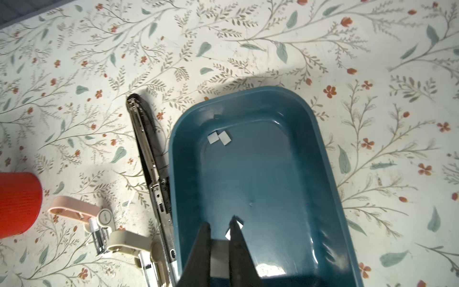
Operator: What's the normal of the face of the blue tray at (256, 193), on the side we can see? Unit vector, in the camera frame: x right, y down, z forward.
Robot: (-0.15, -0.14, -0.98)
